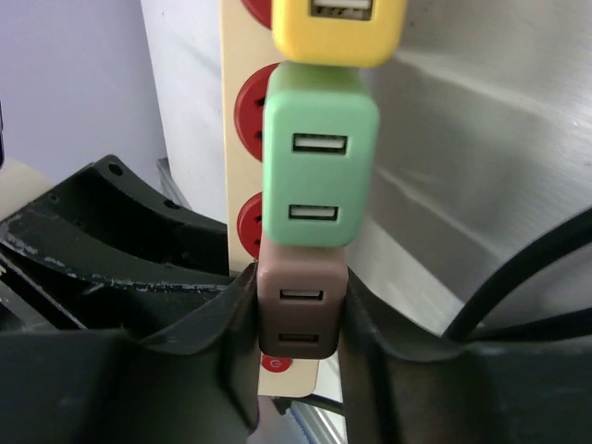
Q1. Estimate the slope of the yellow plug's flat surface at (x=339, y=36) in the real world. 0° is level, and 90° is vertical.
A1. 57°

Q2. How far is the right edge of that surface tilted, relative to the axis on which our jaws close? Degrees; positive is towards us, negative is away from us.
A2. 0

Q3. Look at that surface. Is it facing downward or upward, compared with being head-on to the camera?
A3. Down

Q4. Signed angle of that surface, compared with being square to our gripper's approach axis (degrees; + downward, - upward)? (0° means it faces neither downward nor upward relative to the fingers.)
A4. -14

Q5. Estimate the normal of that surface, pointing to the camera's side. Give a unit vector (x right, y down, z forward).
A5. [-0.01, 0.57, -0.82]

